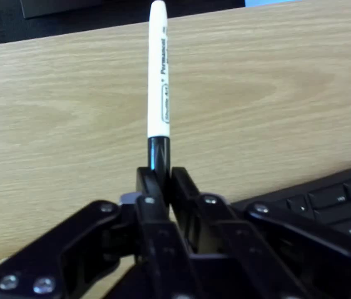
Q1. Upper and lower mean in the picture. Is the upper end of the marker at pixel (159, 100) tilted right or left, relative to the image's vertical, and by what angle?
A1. left by 1 degree

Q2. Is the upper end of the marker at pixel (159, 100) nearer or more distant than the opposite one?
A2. more distant

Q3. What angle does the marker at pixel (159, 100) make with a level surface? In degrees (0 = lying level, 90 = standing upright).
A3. 19 degrees

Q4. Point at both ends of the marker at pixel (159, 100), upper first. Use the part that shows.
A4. (158, 0) and (160, 192)

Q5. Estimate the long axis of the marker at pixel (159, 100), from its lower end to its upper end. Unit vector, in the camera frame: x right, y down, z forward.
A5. (-0.02, -0.98, 0.18)

